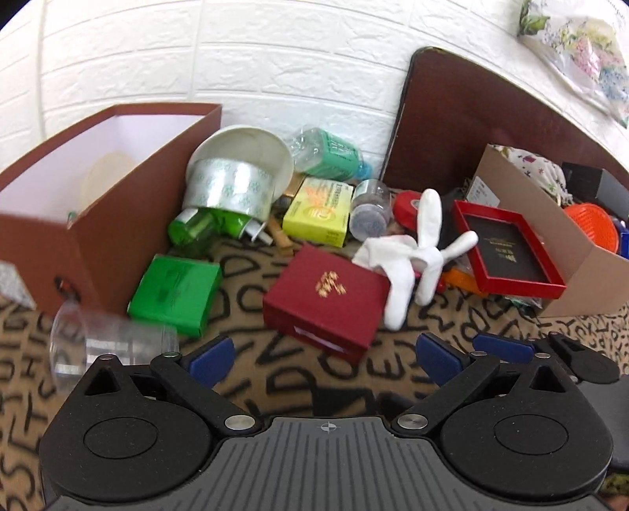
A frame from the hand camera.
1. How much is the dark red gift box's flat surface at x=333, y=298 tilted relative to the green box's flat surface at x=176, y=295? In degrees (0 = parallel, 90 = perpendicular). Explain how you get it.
Normal (right, down, forward): [0.12, -0.66, -0.74]
Other normal: [0.19, -0.71, -0.67]
Result: 7°.
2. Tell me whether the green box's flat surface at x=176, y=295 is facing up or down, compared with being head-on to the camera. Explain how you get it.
Normal (right, down, forward): [0.19, -0.71, -0.67]
Result: Up.
